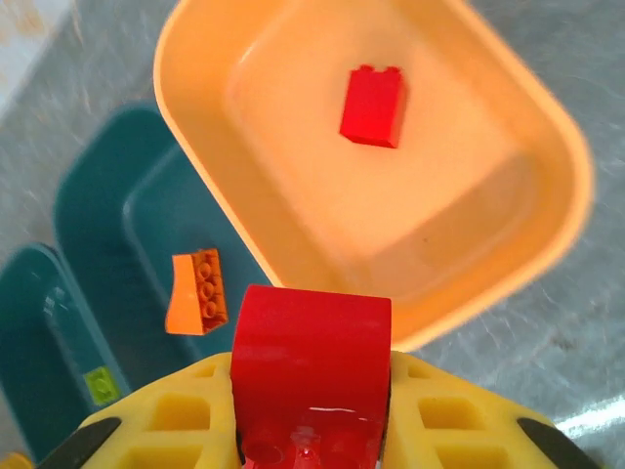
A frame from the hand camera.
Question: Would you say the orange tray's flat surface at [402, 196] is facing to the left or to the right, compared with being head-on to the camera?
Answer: left

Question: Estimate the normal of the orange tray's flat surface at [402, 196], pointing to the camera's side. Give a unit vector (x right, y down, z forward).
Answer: [-0.42, 0.10, -0.90]

